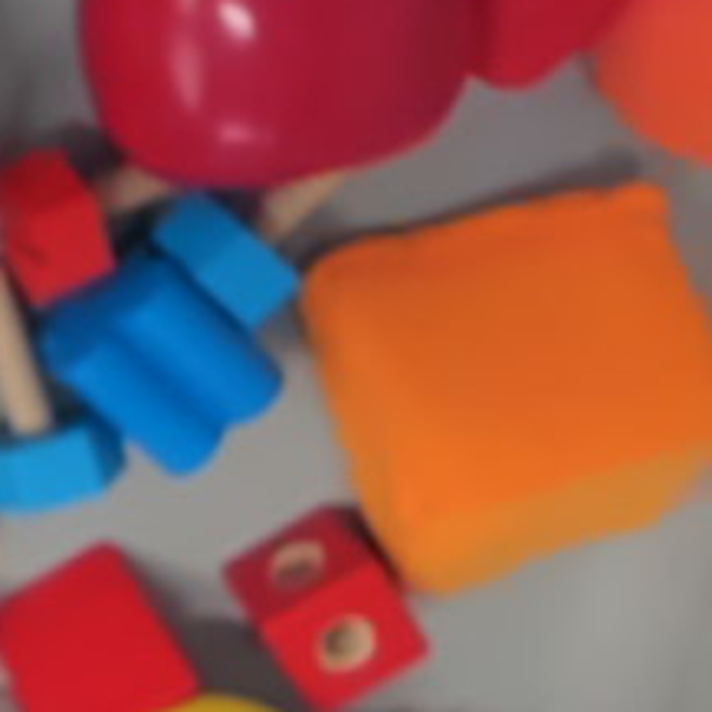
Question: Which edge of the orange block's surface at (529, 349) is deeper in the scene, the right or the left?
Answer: The right edge.

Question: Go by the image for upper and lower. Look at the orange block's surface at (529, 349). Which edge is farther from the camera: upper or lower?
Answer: The upper edge.

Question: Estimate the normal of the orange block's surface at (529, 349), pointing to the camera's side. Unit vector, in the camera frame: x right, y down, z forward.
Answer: [0.31, -0.27, -0.91]

